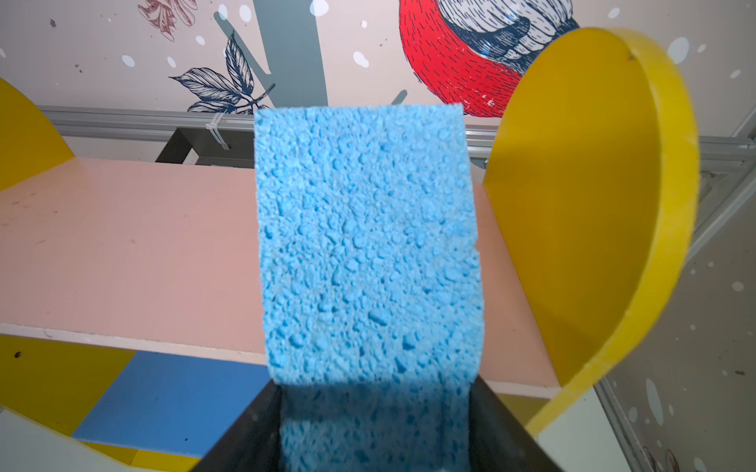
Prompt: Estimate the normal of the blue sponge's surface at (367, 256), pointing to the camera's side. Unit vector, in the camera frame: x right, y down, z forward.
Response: x=-0.01, y=-0.08, z=-1.00

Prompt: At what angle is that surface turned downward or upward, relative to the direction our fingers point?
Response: 32 degrees upward

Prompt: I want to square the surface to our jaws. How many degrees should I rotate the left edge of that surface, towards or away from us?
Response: turn it 1 degree towards us

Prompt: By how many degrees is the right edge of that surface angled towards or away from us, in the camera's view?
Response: 3 degrees towards us

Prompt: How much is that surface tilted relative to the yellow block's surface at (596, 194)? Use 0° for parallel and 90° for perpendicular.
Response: 86 degrees

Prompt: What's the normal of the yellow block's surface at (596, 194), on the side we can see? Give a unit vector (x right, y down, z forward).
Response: x=-0.99, y=-0.08, z=0.08

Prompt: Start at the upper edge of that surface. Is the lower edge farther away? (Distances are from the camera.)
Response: no

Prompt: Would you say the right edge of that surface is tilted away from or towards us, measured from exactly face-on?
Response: towards us

